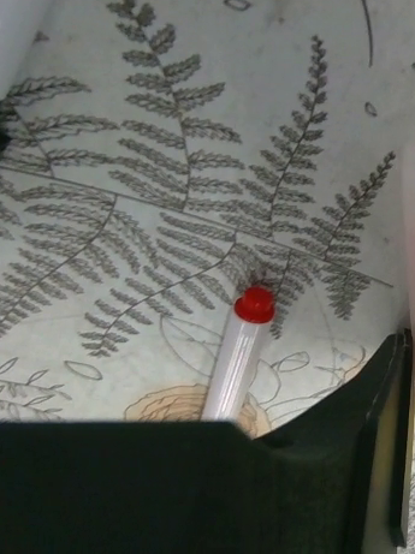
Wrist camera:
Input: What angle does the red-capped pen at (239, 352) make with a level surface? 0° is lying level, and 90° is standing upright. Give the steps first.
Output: Ends: lower (217, 422); upper (260, 285)
Axis, upper to lower (right, down, forward): [-0.18, 0.79, 0.58]
Up: [-0.18, 0.58, -0.80]
Result: 1°
